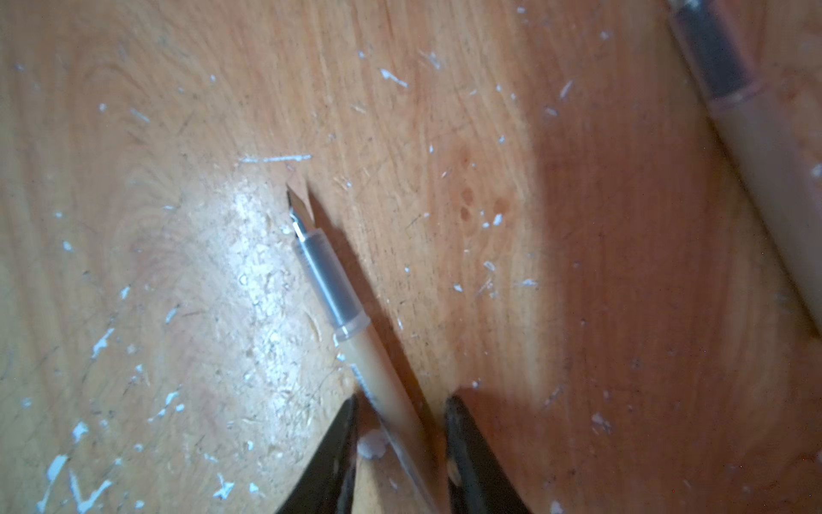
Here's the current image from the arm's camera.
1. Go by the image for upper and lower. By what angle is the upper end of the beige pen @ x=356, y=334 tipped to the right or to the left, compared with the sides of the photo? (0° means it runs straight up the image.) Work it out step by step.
Ends: upper x=282, y=190; lower x=445, y=506
Result: 27 degrees left
